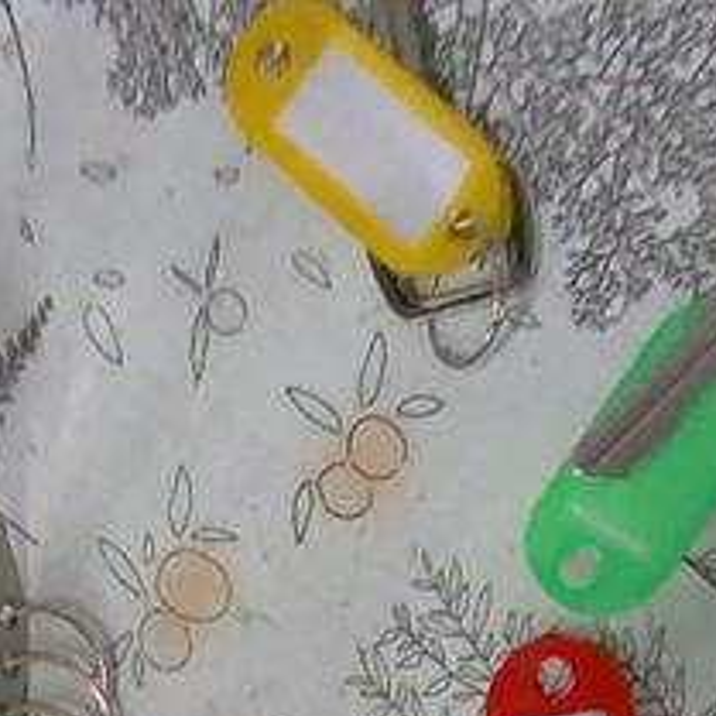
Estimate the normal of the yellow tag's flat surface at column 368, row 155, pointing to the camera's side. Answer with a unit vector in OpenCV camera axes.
(-0.45, -0.18, -0.87)
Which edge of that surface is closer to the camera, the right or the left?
Right
